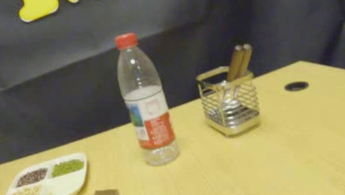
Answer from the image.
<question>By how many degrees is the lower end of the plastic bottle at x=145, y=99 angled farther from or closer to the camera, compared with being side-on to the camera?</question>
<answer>11° farther</answer>
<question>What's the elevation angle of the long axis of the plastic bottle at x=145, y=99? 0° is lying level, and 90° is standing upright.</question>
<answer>84°</answer>
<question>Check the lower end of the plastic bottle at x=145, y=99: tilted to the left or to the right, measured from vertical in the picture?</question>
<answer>Right</answer>
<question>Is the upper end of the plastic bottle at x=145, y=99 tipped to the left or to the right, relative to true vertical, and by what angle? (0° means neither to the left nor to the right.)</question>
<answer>3° right</answer>
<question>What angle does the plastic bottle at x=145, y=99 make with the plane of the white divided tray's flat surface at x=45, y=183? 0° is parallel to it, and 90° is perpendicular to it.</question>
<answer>83°</answer>
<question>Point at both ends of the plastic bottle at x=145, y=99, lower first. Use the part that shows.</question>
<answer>x=164, y=164 and x=124, y=34</answer>
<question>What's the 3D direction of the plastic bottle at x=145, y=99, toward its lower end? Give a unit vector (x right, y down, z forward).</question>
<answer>x=0.24, y=0.95, z=0.19</answer>
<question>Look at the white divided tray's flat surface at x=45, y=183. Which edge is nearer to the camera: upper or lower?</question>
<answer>Lower</answer>
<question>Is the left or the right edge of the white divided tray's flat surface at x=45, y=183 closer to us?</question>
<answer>Right</answer>
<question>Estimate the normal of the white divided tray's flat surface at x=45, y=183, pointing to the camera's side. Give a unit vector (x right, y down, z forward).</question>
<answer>x=-0.28, y=-0.91, z=-0.29</answer>
